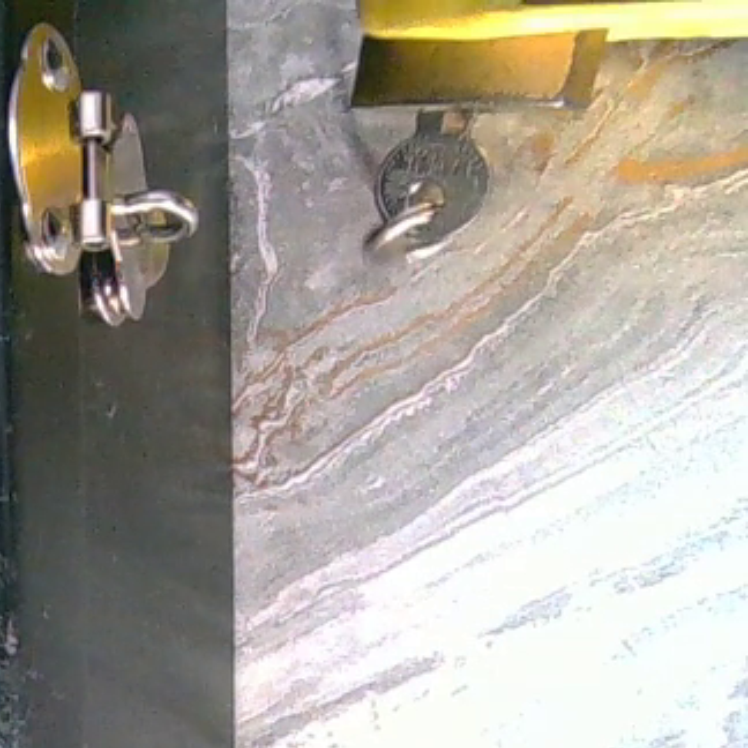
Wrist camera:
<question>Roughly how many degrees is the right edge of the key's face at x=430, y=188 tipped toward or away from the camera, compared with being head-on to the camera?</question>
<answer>4 degrees toward the camera</answer>
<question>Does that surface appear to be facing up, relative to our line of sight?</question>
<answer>yes</answer>
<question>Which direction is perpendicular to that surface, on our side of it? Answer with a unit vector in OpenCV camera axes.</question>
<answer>x=-0.10, y=-0.07, z=-0.99</answer>
